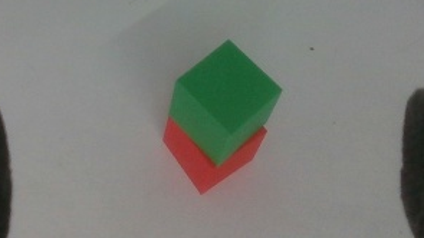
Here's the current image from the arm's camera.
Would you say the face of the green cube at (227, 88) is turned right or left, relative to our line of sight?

Right

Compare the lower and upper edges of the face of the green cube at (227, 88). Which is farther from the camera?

Upper

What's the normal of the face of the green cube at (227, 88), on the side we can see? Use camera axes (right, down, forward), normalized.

(0.12, -0.43, -0.90)

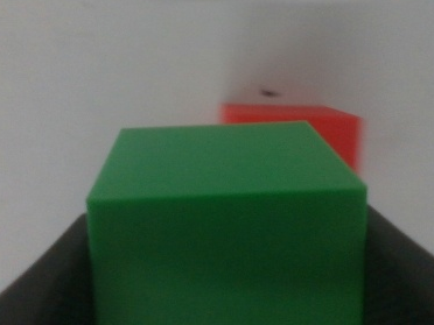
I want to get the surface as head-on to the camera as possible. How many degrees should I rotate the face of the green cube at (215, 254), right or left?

Turn it 1° left

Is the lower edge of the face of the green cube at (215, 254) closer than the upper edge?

No

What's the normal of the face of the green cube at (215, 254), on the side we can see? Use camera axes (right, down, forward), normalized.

(0.01, 0.33, -0.94)

